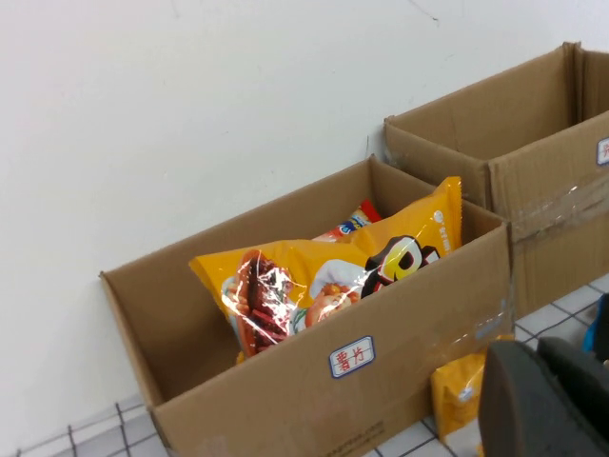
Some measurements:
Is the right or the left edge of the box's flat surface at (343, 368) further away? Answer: the right edge
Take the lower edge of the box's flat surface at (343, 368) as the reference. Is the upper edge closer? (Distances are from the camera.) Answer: yep
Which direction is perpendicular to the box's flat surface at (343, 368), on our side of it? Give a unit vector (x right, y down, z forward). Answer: (0.46, 0.37, -0.81)
